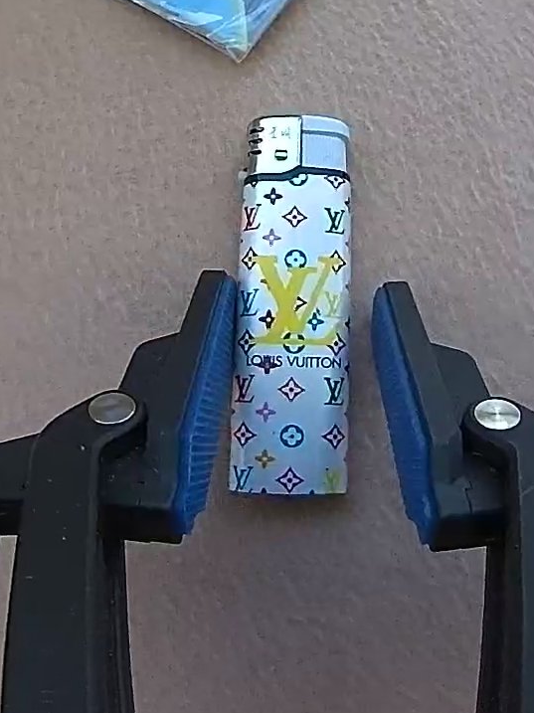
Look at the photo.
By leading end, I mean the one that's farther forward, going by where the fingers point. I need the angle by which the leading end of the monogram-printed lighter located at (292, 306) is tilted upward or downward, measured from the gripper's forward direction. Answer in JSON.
{"direction": "up", "degrees": 48}
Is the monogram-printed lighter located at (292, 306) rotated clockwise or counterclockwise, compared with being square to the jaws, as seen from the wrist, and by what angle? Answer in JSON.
{"direction": "CW", "degrees": 2}
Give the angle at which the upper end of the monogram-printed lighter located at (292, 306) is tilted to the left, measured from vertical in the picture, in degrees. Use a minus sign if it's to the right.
-2
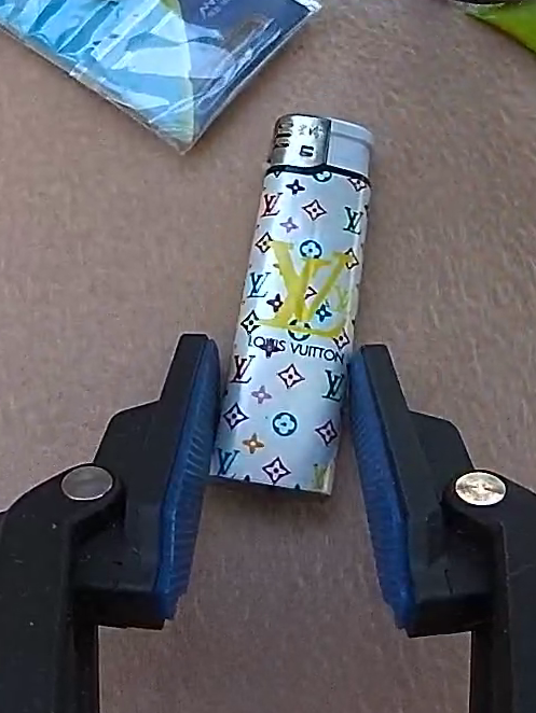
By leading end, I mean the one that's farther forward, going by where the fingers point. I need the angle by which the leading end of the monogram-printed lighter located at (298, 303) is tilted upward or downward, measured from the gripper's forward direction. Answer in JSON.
{"direction": "up", "degrees": 46}
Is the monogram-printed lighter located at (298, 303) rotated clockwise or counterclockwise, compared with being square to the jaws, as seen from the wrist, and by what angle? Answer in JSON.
{"direction": "CW", "degrees": 15}
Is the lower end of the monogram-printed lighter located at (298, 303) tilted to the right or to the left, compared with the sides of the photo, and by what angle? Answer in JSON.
{"direction": "left", "degrees": 11}
